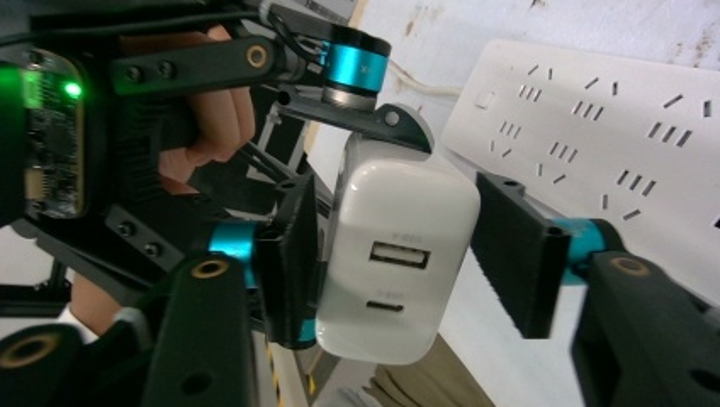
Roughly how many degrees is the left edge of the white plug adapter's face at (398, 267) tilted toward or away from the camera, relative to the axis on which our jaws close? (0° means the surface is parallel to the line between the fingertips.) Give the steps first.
Normal (right, down, forward): (-0.06, 0.35, -0.93)
Line between the fingertips: (1.00, 0.01, 0.01)
Result: 4 degrees away

